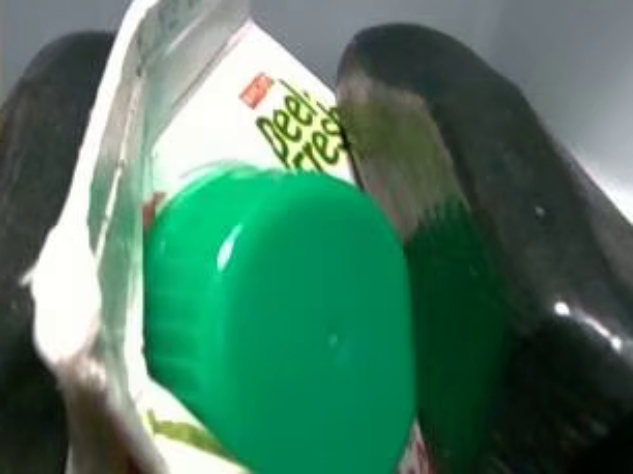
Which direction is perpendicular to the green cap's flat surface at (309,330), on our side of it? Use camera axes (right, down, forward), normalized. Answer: (0.56, -0.02, -0.83)
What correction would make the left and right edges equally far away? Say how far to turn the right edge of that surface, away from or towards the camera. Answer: turn it towards the camera by 34 degrees
